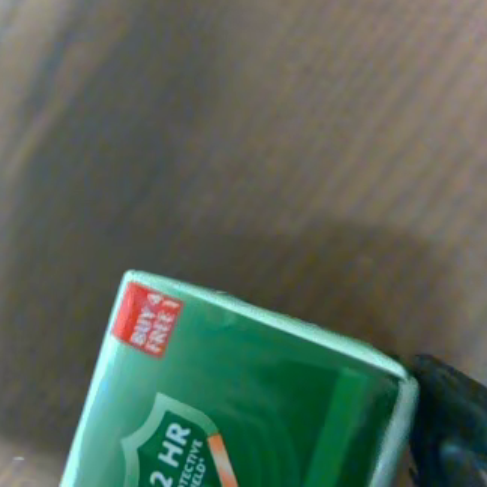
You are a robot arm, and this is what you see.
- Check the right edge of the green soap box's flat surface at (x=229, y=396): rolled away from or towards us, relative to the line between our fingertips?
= Towards
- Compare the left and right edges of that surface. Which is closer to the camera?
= Right
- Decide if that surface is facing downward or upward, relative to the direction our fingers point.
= Up
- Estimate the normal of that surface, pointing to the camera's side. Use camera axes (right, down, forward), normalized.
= x=-0.17, y=-0.05, z=-0.98
